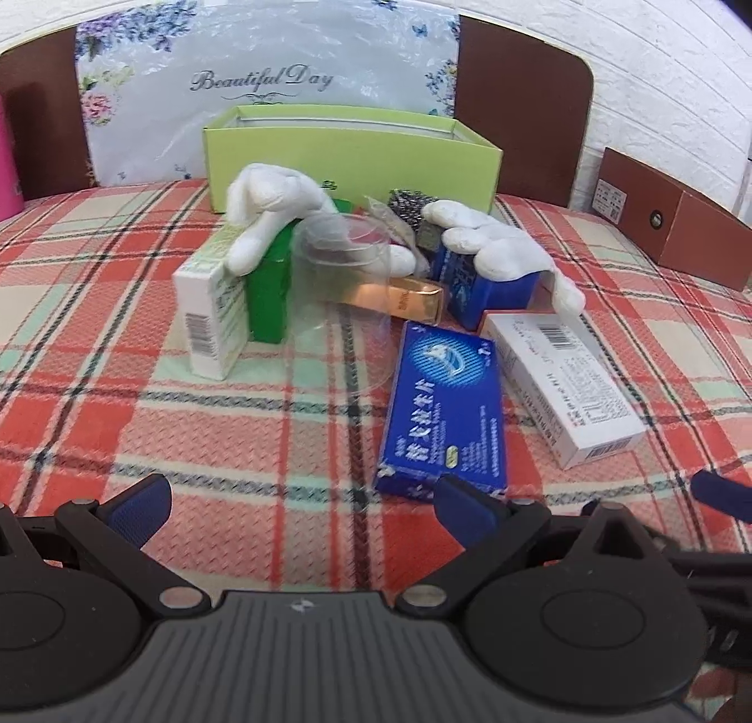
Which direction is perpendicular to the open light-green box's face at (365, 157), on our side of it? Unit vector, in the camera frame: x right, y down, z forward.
x=0.07, y=0.70, z=-0.71
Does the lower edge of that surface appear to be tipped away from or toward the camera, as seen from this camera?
Away from the camera.
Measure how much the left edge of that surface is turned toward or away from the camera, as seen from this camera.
5° toward the camera.
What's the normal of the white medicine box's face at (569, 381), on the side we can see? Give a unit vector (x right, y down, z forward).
x=0.16, y=-0.74, z=-0.65
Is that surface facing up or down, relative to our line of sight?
Up.
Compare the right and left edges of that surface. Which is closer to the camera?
The left edge.
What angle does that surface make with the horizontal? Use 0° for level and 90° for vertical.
1°.
